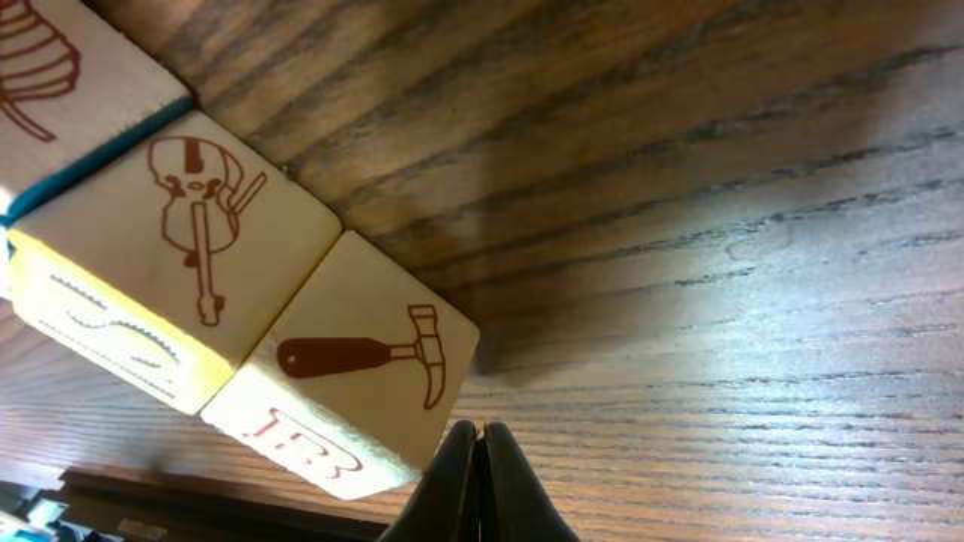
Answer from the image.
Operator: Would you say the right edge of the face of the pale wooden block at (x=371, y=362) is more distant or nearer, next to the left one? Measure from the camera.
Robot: more distant
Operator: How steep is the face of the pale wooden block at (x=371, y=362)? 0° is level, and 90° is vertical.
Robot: 80 degrees
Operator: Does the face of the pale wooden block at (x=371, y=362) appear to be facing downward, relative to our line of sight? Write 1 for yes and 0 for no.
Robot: 0
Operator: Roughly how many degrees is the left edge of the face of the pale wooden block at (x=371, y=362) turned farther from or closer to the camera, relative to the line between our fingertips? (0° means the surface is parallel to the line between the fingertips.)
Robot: 32 degrees closer
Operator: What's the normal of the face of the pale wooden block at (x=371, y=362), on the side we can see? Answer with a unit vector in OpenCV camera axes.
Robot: [0.53, -0.32, -0.78]
